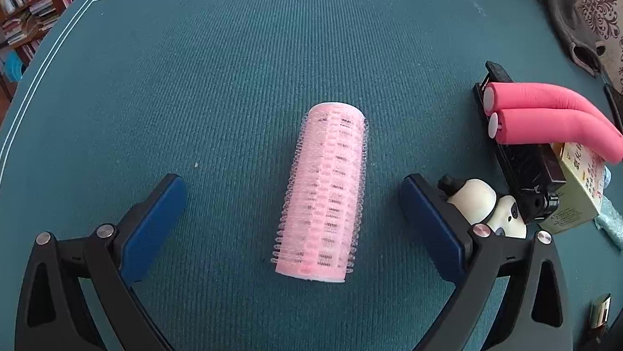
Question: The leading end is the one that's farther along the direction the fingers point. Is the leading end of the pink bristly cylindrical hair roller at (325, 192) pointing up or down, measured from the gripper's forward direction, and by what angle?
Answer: up by 41 degrees

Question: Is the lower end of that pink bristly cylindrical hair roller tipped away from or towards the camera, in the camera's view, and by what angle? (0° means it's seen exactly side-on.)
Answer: towards the camera by 17 degrees

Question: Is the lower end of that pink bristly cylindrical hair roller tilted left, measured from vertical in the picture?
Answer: yes

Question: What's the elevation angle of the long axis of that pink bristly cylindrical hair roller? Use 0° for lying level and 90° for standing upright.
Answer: 0 degrees

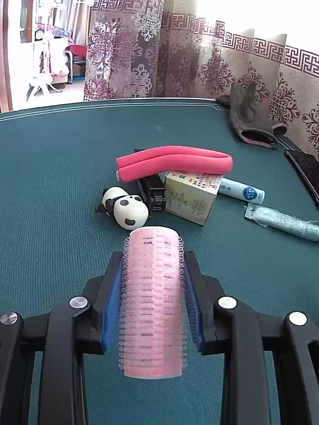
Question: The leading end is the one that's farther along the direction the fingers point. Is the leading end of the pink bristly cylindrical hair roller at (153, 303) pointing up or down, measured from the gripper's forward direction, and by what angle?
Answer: up by 39 degrees

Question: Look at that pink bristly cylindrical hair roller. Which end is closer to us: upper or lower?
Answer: the lower end

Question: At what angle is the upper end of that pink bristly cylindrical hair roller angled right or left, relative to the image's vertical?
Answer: right by 3 degrees

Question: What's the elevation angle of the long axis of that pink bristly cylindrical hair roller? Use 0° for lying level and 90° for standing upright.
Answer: 12 degrees

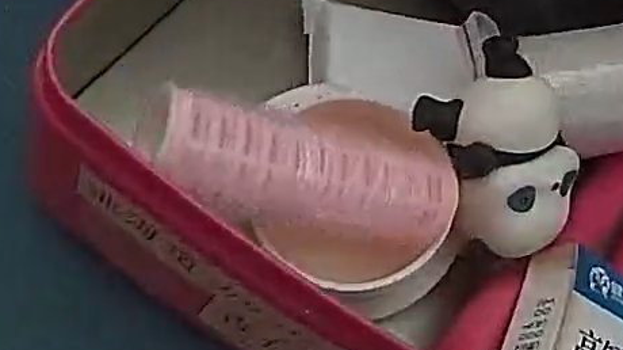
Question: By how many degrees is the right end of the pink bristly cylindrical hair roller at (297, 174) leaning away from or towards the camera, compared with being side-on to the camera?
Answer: away from the camera by 26 degrees

